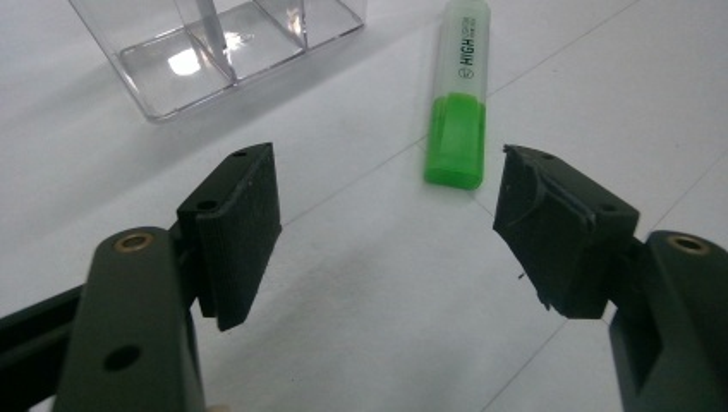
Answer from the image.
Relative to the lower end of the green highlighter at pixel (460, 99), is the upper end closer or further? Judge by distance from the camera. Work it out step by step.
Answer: Ends: upper (468, 0); lower (452, 187)
Axis, lower to upper (right, down, forward): [0.19, -0.86, 0.48]
Result: Further
